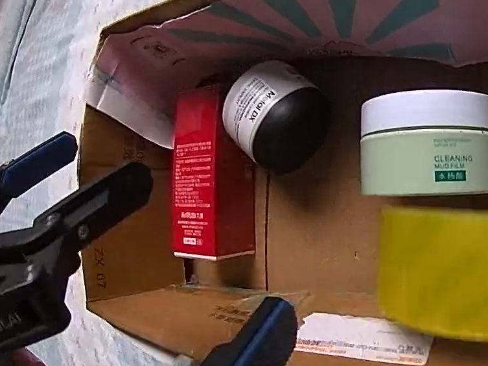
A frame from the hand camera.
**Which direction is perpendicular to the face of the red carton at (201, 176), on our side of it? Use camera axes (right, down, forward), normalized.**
x=-0.63, y=-0.05, z=-0.78

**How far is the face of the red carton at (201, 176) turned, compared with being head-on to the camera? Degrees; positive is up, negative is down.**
5

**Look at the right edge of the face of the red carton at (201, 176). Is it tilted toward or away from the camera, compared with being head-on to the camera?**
Toward.

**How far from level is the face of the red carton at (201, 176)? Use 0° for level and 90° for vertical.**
1°.

